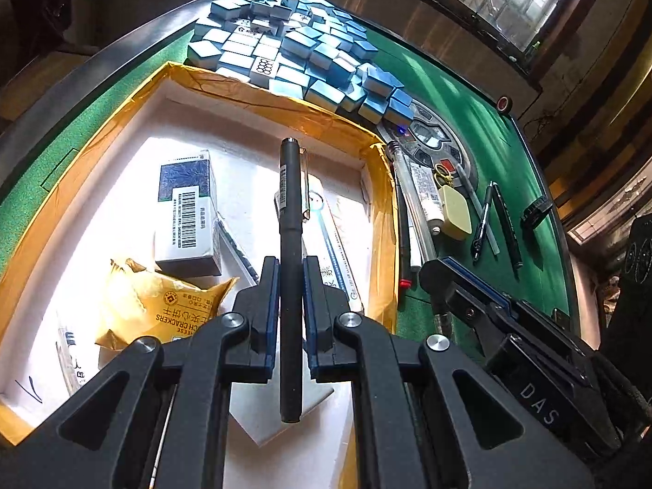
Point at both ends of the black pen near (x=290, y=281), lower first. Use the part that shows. (x=292, y=423) and (x=289, y=137)
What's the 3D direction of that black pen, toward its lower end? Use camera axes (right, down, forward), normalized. [0.06, 0.95, -0.31]
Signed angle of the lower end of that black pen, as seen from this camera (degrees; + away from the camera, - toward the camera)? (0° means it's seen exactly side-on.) -14
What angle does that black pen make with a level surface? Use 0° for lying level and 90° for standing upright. 10°
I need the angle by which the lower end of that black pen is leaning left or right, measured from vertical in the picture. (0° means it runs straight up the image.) 0°
